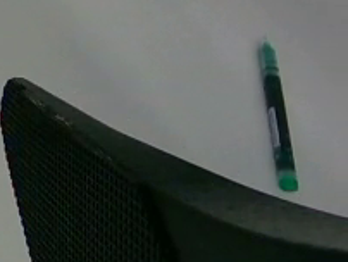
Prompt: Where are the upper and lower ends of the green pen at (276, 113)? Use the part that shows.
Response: (265, 38) and (288, 190)

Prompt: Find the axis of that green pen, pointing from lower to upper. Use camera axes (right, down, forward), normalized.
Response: x=0.00, y=-0.83, z=0.55

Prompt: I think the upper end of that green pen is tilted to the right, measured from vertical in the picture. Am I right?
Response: No

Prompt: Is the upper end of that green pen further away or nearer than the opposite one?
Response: Further away

